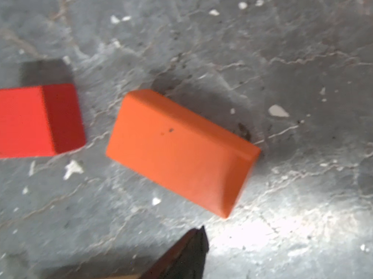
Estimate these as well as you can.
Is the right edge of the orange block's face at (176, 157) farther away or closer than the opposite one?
closer
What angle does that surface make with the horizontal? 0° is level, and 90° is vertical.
0 deg
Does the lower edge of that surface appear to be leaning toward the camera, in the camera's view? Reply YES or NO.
NO
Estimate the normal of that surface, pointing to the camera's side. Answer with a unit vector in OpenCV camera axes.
(-0.49, 0.27, -0.83)
